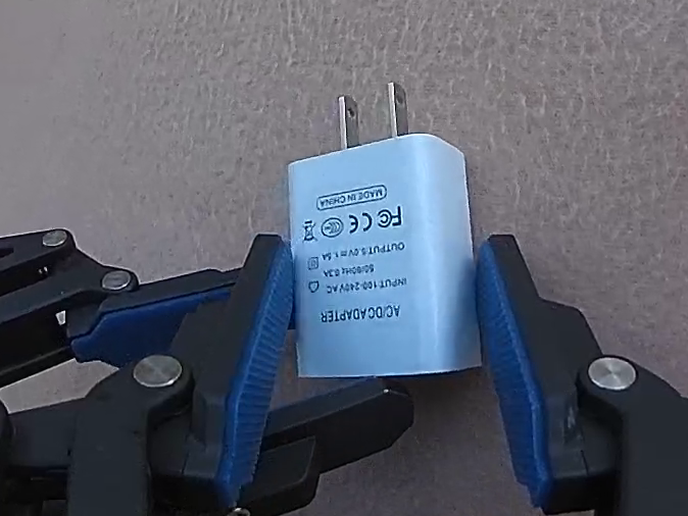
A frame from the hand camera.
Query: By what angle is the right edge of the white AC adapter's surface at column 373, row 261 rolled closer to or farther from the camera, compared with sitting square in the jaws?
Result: Closer by 29°
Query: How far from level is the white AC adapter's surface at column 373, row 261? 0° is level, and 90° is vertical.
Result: 3°
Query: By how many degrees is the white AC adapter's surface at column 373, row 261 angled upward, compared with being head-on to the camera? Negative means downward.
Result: 7
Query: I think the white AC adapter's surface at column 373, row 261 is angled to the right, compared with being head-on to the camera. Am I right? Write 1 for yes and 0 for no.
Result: 0
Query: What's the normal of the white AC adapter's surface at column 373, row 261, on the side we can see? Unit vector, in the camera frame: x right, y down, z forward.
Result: x=-0.53, y=-0.11, z=-0.84
